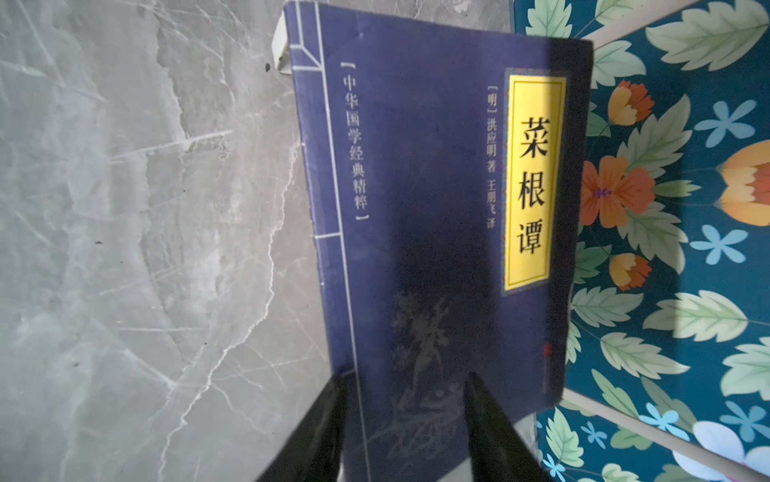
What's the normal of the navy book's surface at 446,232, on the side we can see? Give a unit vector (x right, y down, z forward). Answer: [0.37, 0.18, -0.91]
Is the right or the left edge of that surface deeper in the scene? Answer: Right.
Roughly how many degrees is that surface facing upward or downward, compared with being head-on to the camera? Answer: Down by 11°.
